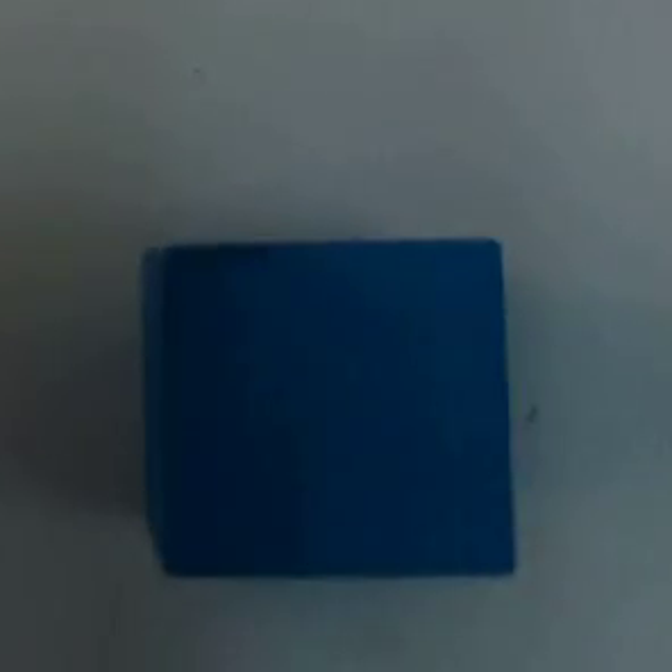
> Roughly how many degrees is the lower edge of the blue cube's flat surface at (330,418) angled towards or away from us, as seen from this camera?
3° away from us
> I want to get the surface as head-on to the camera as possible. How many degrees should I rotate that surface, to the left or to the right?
turn it 10° to the left
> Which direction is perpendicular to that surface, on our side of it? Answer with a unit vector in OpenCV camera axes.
[0.18, -0.01, -0.98]
